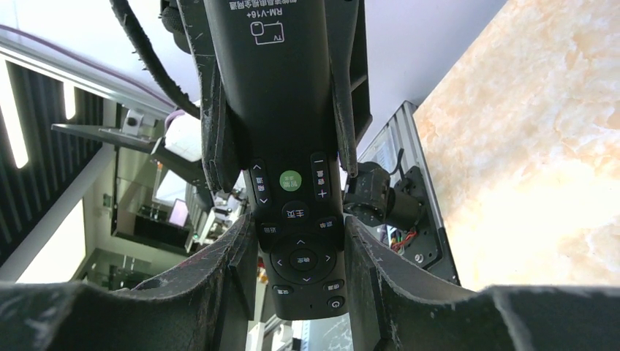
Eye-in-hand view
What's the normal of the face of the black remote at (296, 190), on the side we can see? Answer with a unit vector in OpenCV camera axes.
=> (-0.01, 0.37, -0.93)
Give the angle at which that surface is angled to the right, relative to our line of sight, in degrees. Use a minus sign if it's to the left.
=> -3
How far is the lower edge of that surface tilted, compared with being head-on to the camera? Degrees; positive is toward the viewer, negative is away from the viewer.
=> -25
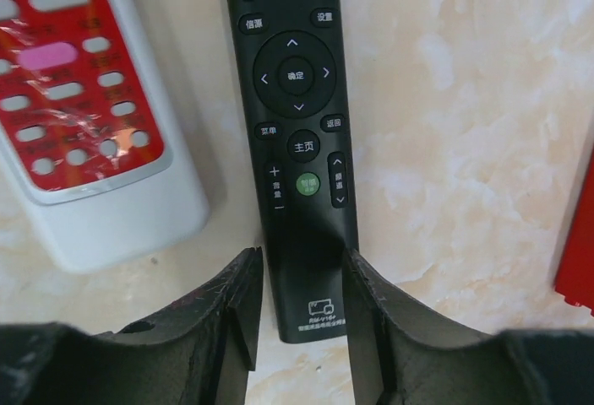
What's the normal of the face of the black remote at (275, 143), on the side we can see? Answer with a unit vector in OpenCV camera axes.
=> (0.16, 0.23, -0.96)
